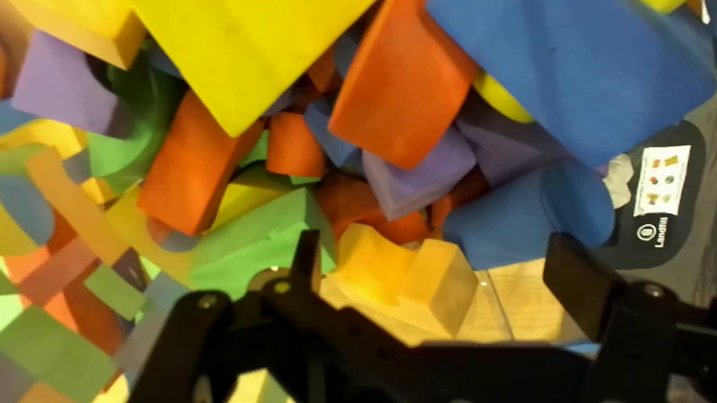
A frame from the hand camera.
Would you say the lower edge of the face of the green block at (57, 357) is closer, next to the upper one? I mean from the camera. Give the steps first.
Normal (right, down, forward): [0.75, -0.46, -0.47]
Result: yep
